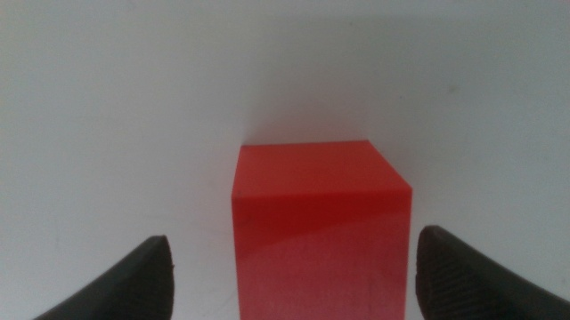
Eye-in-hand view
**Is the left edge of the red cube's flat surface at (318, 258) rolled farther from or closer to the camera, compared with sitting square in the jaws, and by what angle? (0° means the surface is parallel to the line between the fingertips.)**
closer by 4°

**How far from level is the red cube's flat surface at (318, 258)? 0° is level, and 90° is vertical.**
3°

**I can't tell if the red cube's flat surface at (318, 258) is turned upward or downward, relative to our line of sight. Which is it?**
down

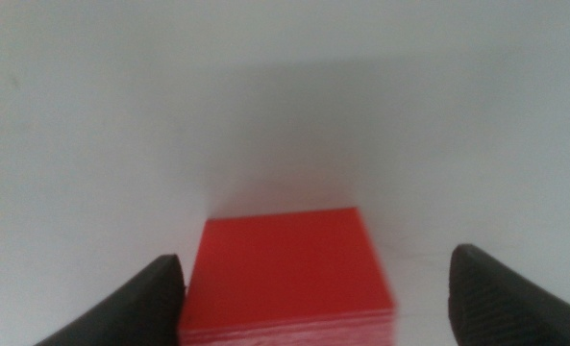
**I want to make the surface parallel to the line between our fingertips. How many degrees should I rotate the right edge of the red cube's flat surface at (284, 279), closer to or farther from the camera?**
turn it closer to the camera by 1°

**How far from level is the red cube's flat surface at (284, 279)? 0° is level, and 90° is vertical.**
84°

